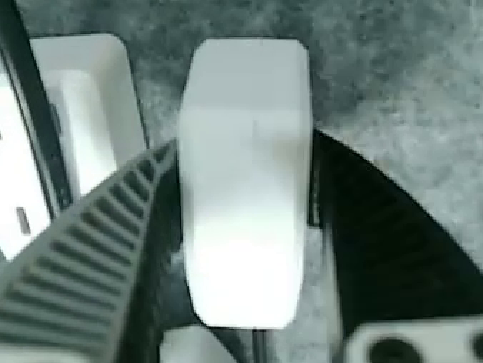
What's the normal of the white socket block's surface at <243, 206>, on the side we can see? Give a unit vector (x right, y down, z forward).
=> x=-0.08, y=0.57, z=-0.82
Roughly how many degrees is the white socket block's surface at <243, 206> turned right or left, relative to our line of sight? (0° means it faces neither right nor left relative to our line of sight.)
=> 5° left
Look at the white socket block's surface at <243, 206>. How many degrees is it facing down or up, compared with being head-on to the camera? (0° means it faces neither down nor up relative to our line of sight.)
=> 37° down
